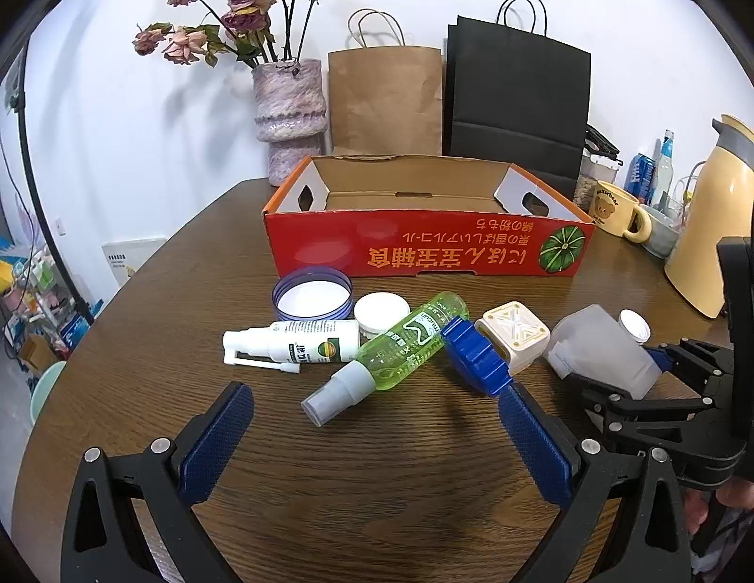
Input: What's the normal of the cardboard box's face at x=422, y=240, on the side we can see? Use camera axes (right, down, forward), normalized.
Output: (0.04, 0.67, -0.74)
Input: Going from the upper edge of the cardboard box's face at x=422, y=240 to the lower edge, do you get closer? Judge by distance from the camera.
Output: nope
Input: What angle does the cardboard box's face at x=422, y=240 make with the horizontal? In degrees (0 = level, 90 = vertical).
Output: 87°
